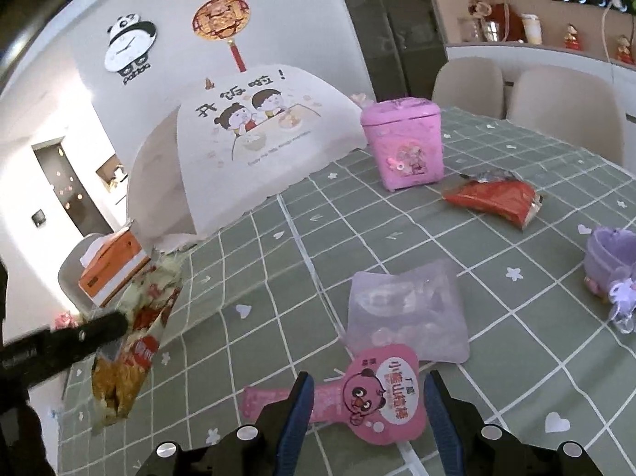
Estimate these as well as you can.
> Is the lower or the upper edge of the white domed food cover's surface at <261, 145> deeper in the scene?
Upper
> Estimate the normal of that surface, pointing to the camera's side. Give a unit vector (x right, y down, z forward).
x=0.19, y=-0.16, z=-0.97
